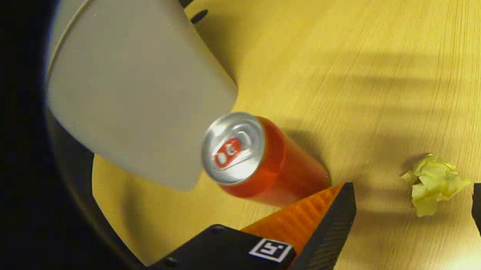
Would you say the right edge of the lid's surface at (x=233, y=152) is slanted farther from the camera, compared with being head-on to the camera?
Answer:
No
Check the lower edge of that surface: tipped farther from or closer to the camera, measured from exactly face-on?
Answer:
Closer to the camera
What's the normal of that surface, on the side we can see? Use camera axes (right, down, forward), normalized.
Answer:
x=-0.53, y=-0.37, z=-0.76
